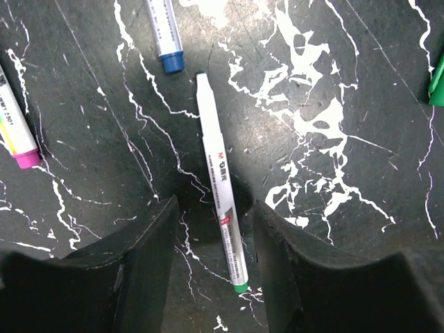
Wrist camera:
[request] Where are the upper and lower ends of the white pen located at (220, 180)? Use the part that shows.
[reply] (201, 72) and (241, 293)
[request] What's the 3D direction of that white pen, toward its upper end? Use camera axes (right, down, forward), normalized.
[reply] (-0.16, -0.93, -0.32)
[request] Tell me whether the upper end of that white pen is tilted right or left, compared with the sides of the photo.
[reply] Left.
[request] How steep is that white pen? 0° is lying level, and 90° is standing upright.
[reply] 2°.
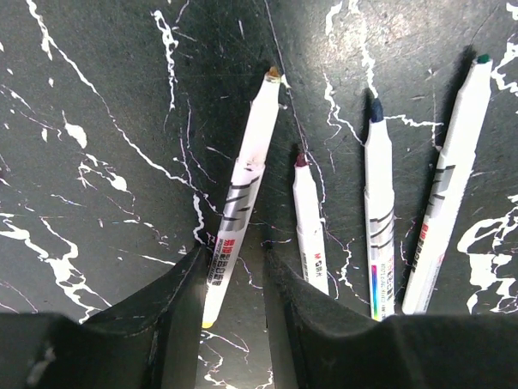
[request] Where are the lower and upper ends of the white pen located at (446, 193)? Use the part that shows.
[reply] (411, 315) and (485, 55)
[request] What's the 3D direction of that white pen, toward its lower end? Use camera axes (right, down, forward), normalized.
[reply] (0.12, 0.80, 0.59)
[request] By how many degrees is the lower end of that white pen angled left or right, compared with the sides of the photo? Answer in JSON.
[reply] {"direction": "left", "degrees": 16}
